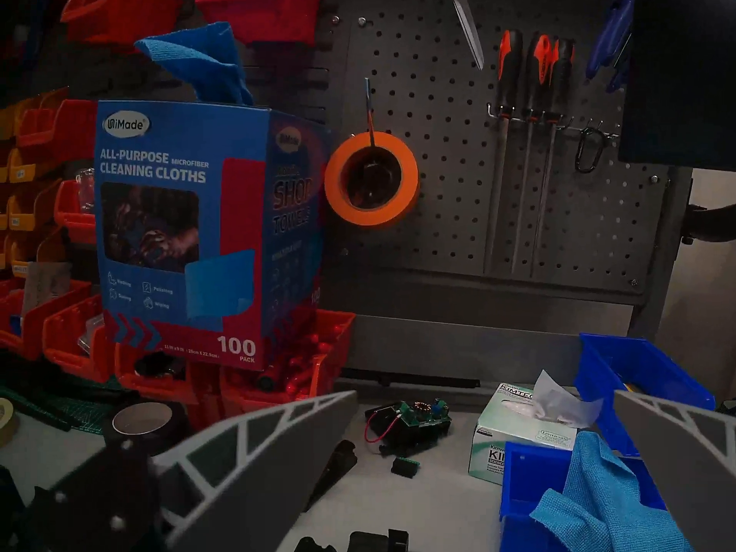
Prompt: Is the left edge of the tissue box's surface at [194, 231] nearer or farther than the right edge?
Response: farther

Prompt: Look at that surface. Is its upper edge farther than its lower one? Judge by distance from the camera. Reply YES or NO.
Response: NO

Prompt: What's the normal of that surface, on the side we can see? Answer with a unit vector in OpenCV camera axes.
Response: [-0.18, 0.28, -0.94]

